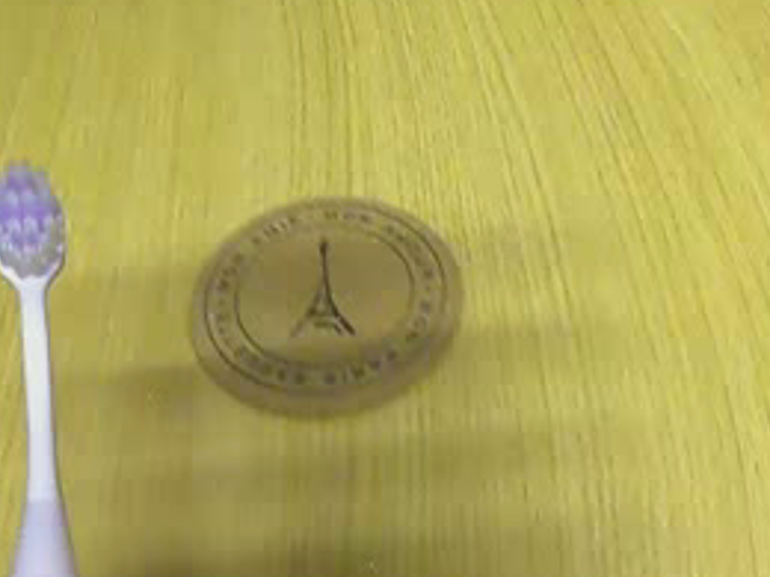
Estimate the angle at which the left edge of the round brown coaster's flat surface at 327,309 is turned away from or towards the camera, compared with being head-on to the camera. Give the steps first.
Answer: Normal (right, down, forward): (-0.07, -0.57, -0.82)
Result: Away by 8°.
